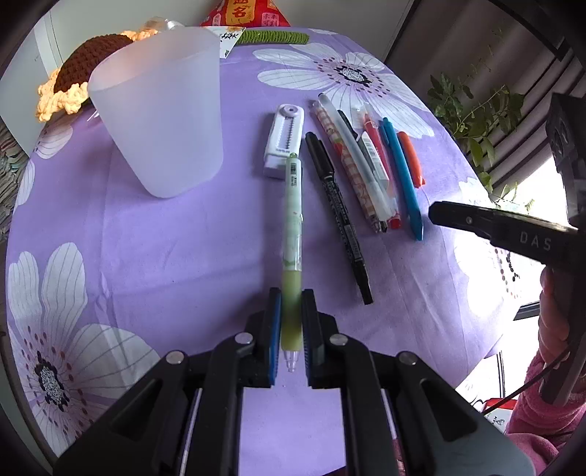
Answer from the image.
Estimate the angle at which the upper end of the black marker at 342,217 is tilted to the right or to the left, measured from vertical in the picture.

left by 19 degrees

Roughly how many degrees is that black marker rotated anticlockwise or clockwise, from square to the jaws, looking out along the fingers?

anticlockwise by 17 degrees

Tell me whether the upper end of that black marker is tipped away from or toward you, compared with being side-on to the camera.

away

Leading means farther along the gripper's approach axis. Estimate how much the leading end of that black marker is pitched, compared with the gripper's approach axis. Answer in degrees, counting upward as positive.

58

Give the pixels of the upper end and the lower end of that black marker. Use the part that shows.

309,133 and 369,304

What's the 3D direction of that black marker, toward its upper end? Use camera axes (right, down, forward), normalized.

(-0.25, -0.93, 0.28)

